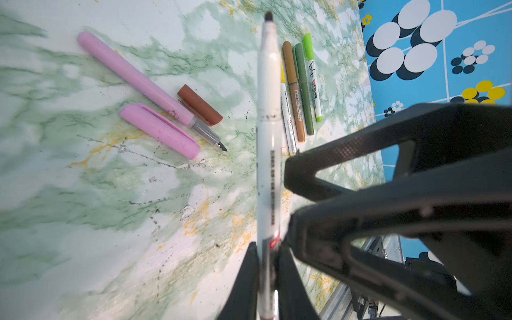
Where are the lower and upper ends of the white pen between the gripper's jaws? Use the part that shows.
(265, 319) and (272, 11)

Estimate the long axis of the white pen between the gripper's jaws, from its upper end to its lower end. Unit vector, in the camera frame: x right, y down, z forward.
(0.00, 0.94, 0.33)

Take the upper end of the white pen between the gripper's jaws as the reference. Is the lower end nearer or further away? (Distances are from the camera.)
Further away.

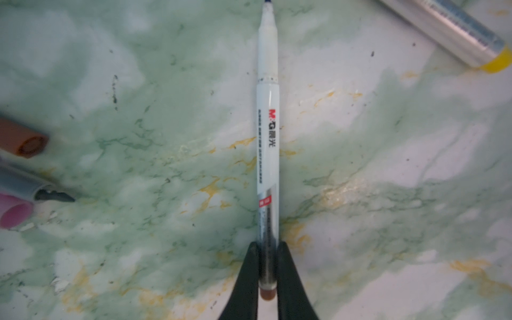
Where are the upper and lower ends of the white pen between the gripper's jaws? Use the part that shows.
(266, 0) and (269, 299)

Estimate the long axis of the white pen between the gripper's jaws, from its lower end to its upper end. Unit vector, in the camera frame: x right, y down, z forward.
(-0.02, -0.98, -0.19)

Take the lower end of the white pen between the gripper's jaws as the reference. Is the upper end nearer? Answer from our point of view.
Yes.

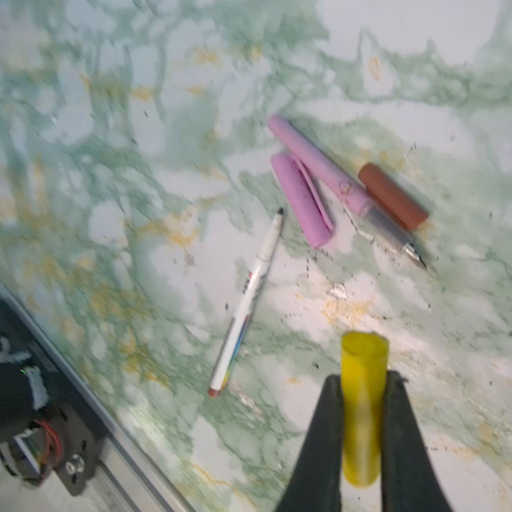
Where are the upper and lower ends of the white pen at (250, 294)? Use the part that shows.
(282, 208) and (211, 397)

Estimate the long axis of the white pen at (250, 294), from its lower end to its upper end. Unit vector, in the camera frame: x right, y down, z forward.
(0.32, -0.85, -0.42)

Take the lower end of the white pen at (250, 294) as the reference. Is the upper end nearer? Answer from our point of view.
Yes.

